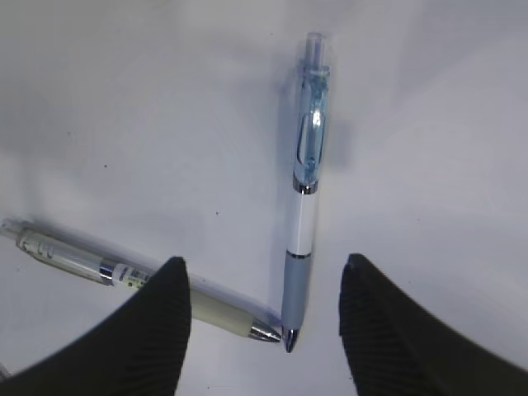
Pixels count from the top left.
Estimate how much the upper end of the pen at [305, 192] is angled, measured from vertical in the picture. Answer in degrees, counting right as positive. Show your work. Ends: upper [321, 33]; lower [289, 352]
Result: 6
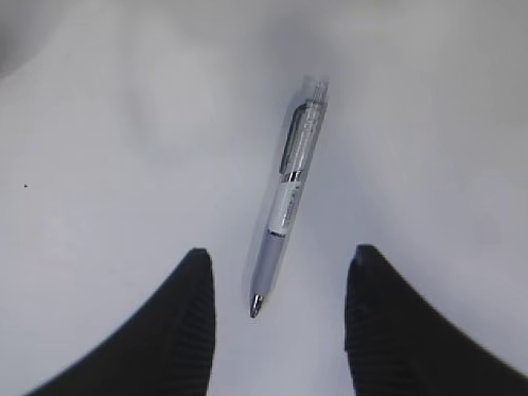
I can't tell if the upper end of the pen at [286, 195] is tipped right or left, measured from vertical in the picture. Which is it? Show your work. Ends: upper [318, 77]; lower [253, 317]
Result: Right
